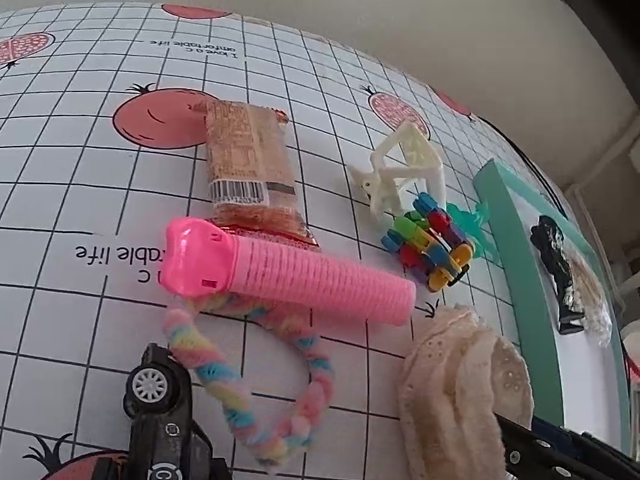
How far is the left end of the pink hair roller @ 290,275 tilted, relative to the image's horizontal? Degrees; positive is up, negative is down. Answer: 12
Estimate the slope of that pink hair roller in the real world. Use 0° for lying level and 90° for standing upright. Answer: 5 degrees
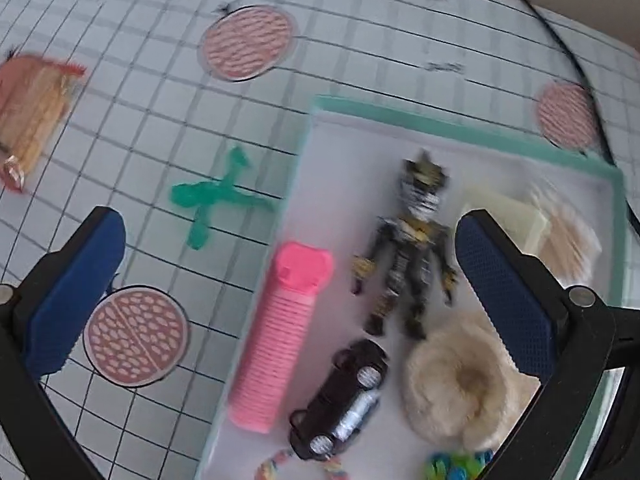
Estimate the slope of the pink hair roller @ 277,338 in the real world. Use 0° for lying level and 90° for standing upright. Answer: 3 degrees
